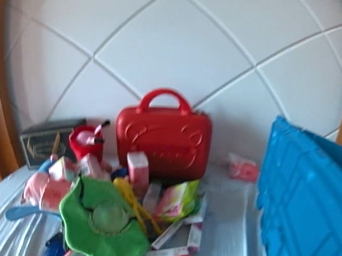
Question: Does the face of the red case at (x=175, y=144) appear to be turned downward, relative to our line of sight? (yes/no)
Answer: yes

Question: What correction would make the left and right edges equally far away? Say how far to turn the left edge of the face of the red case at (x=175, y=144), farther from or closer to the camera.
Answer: turn it farther from the camera by 3°

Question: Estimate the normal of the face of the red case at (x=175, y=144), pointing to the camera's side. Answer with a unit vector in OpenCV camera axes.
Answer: [0.03, 0.23, -0.97]

